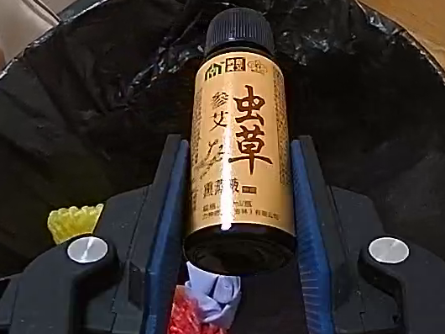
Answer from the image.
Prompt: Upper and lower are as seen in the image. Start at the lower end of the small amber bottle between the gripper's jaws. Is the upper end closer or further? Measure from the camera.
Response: further

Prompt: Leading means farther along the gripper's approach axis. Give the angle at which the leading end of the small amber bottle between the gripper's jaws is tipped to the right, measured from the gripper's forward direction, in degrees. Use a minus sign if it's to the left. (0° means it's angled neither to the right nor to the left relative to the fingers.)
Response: 0

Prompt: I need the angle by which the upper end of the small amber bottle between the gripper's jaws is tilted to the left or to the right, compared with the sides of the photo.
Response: 0°

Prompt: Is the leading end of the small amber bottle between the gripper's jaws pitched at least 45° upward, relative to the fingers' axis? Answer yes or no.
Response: no

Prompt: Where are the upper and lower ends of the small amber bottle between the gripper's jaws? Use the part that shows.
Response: [241, 7] and [239, 274]

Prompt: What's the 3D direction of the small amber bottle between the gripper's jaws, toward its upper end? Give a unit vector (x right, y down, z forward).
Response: [0.03, -0.84, 0.54]

